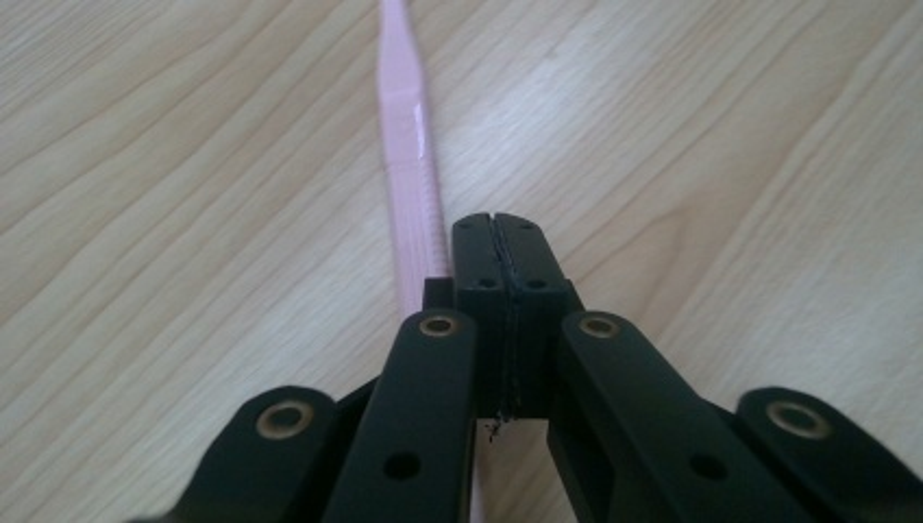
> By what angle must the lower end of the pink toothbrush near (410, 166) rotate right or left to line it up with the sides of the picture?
Turn it left by 6°.
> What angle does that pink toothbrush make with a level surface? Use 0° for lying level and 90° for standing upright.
1°.
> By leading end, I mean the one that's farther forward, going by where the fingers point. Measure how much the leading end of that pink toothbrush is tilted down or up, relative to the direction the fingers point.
Up by 59°.
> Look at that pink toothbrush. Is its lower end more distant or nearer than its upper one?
Nearer.
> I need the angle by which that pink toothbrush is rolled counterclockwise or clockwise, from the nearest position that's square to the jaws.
Counterclockwise by 9°.
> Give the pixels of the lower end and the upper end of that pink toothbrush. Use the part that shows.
(427, 312) and (392, 0)
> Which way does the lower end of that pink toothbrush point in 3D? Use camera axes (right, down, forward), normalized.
(0.13, 0.97, -0.23)
